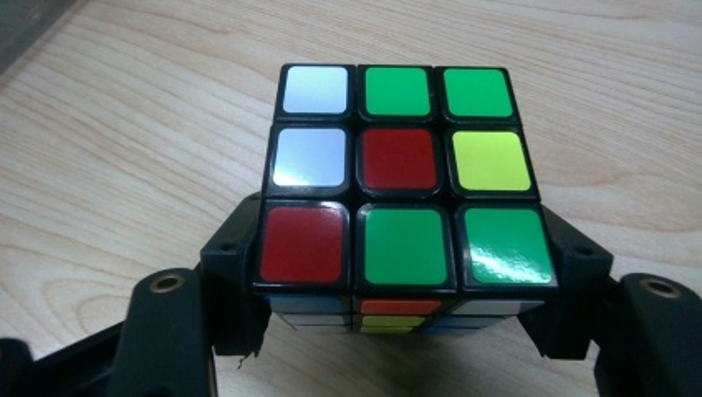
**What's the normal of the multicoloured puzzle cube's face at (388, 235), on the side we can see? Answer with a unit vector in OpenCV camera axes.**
[0.01, -0.42, -0.91]

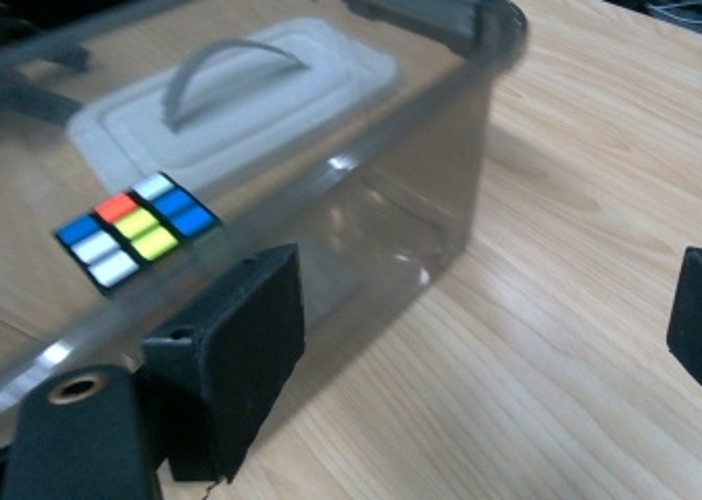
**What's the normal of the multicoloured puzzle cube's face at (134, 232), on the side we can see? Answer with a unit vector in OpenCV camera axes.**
[-0.19, -0.63, -0.75]

